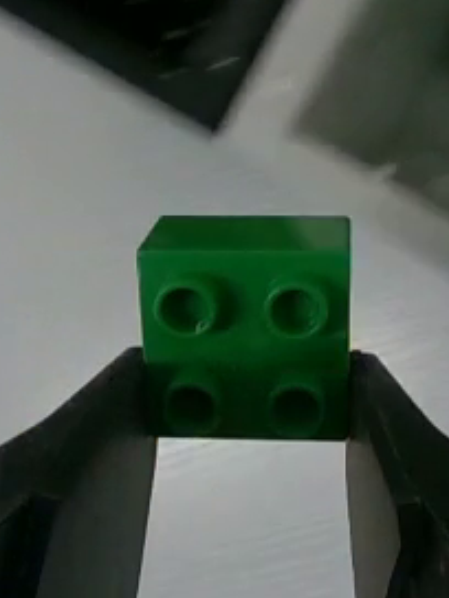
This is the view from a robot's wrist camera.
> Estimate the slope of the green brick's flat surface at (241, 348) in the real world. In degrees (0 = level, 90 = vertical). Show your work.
Normal (right, down, forward): (-0.15, 0.30, -0.94)
Up: (-0.37, 0.01, -0.93)
Result: 22 degrees
